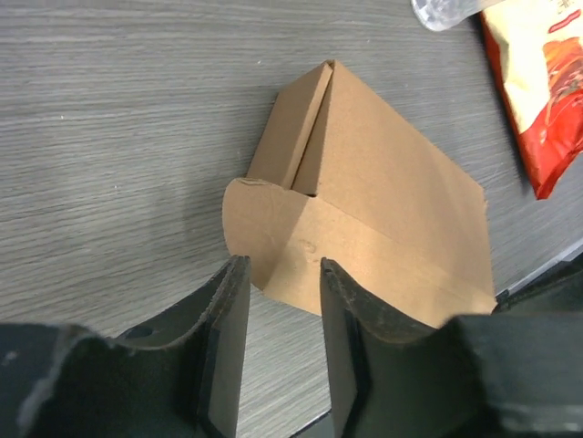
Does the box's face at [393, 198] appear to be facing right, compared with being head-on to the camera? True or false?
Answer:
True
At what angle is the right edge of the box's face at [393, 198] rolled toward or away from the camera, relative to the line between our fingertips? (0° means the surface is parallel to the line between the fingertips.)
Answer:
Away from the camera by 37°
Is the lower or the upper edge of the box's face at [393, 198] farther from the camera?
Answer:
The upper edge
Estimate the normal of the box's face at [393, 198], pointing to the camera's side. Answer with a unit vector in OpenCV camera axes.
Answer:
(0.61, -0.22, -0.76)
